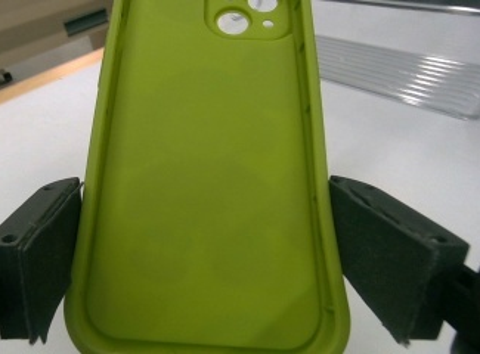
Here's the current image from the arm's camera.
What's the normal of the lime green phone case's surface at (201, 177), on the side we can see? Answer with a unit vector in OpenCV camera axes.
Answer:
x=0.15, y=-0.32, z=-0.94
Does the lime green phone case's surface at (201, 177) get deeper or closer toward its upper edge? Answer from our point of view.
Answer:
deeper
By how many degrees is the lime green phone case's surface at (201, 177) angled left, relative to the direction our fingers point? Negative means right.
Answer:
4
